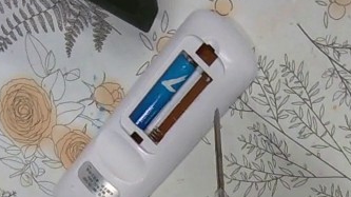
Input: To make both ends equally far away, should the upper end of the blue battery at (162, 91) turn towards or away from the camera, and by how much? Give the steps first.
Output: Ends: upper (191, 58); lower (135, 124)
Axis, lower to upper (right, down, forward): (0.66, -0.74, -0.14)
Result: Turn it away from the camera by 8 deg.
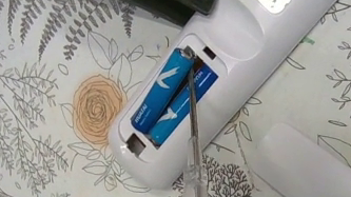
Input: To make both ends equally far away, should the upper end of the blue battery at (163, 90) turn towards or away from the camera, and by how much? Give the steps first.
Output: Ends: upper (189, 48); lower (138, 130)
Axis, lower to upper (right, down, forward): (0.53, -0.81, -0.25)
Result: Turn it away from the camera by 14 deg.
